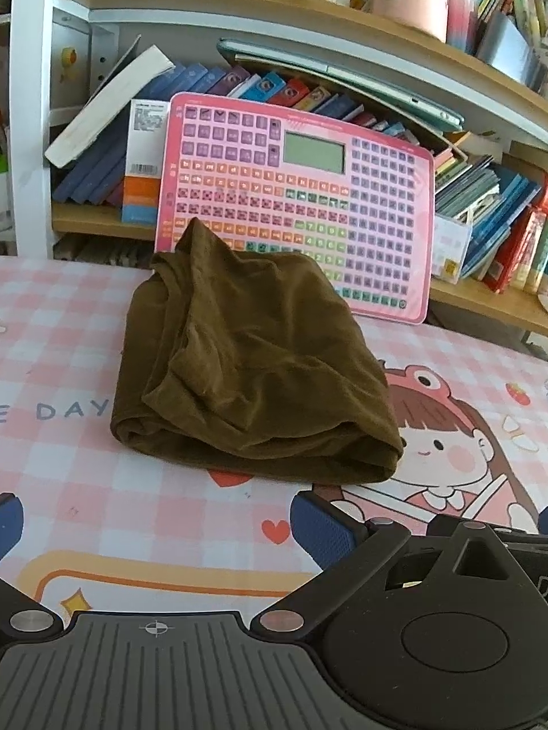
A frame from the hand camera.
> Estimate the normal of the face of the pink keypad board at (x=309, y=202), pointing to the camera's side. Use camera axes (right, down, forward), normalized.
[0.25, 0.18, -0.95]
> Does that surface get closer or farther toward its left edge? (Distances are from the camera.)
closer
